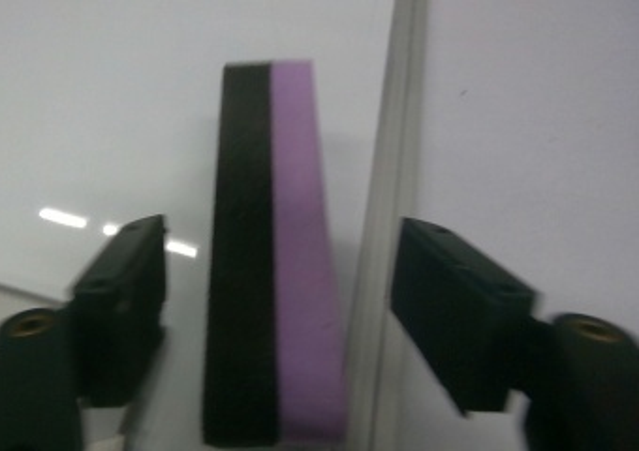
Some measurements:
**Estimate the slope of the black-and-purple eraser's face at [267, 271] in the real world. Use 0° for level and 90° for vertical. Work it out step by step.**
Normal (right, down, forward): (0.15, -0.49, -0.86)
Up: (0.17, -0.49, -0.86)
Result: 1 degree

